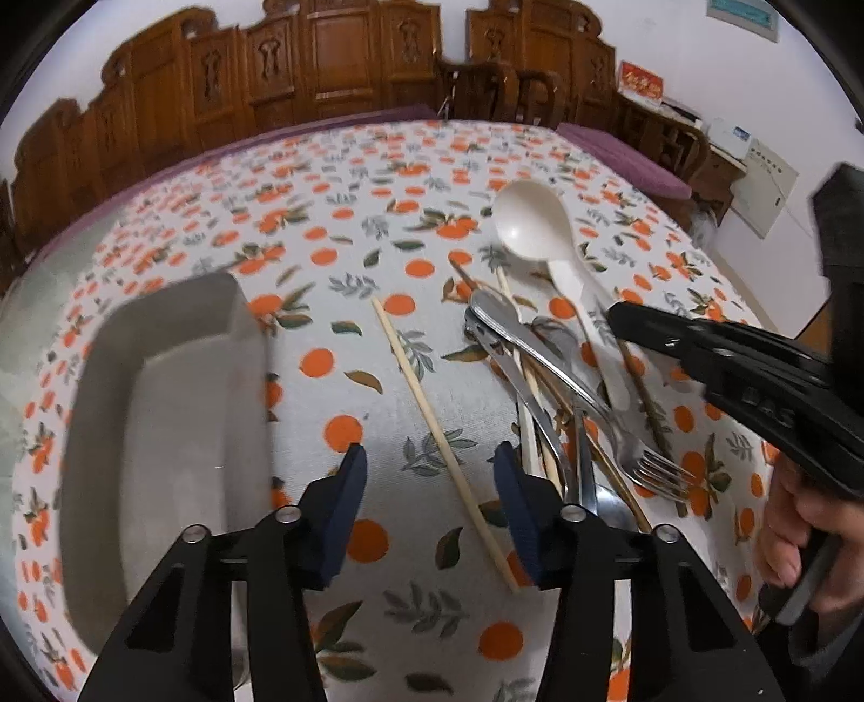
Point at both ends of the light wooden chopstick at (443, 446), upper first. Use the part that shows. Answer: (374, 296) and (515, 593)
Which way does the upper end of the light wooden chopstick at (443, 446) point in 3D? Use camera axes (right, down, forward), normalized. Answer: [-0.40, -0.76, 0.52]
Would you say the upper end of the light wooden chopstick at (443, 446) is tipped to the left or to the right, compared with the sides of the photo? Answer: To the left
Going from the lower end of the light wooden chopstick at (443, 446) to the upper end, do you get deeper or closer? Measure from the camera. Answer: Deeper
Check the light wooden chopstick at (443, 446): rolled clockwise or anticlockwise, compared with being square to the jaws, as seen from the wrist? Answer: Anticlockwise
